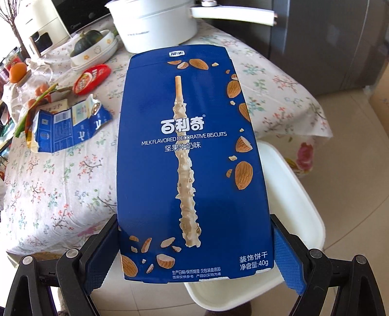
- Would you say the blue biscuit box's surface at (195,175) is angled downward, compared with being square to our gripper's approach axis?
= no
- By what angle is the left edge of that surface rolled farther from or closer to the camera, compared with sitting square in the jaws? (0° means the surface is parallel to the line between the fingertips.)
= 1 degree farther
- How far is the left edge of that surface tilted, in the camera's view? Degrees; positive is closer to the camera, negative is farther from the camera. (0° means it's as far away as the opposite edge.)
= -1
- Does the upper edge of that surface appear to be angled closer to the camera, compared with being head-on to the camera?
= no
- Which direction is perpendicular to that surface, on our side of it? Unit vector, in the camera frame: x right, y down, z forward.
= (-0.02, -0.31, -0.95)
